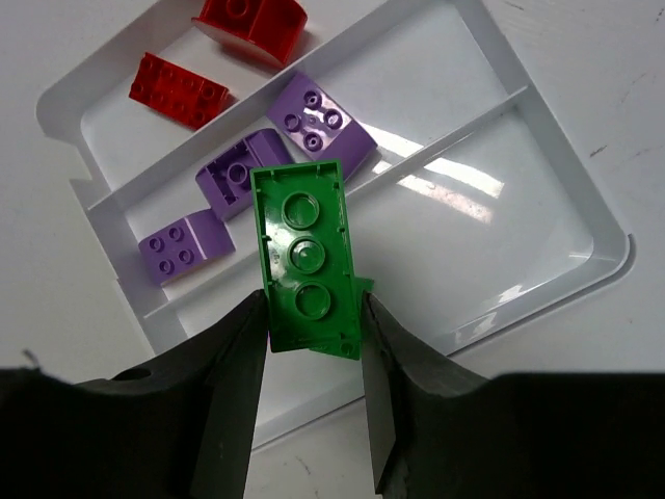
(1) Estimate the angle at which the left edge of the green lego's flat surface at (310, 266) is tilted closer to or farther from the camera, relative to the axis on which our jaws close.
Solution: farther by 2 degrees
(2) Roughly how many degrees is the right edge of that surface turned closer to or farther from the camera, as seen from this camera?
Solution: closer by 5 degrees
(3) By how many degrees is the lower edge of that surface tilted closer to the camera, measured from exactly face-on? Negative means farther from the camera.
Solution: 1
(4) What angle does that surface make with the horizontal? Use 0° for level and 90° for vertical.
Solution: 13 degrees
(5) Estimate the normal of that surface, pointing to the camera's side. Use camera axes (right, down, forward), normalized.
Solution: x=-0.03, y=-0.06, z=-1.00
